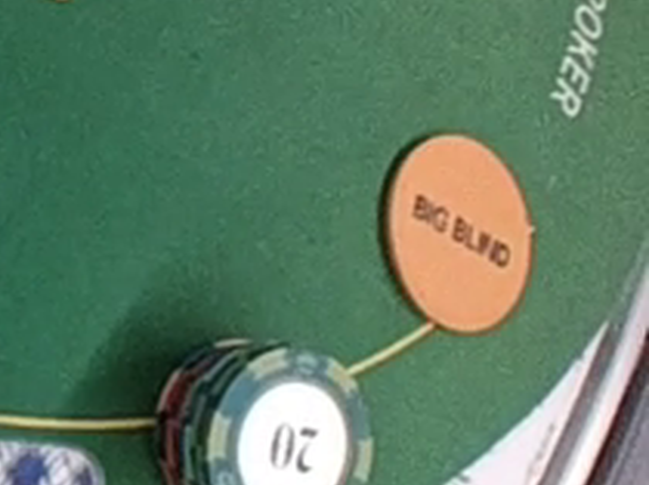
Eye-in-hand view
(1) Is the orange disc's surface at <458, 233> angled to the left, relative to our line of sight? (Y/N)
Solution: N
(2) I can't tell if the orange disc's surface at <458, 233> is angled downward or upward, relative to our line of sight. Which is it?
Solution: upward
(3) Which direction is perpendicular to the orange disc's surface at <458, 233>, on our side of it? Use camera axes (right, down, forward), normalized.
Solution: x=0.53, y=-0.13, z=-0.84
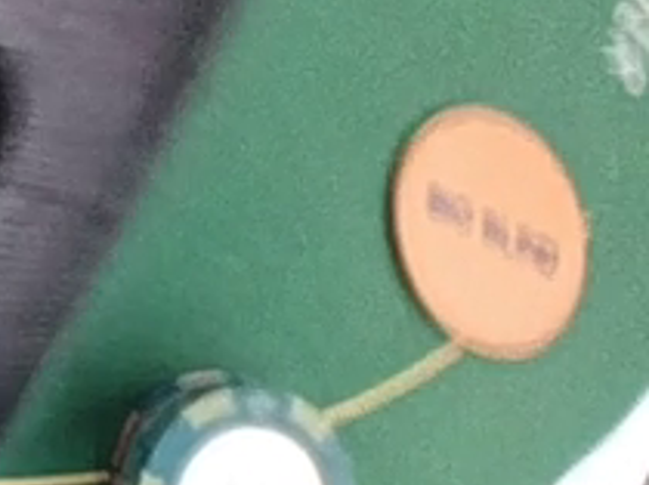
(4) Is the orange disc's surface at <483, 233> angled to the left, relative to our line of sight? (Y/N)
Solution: N
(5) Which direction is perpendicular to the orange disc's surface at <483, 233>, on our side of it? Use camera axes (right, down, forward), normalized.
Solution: x=0.39, y=-0.16, z=-0.91
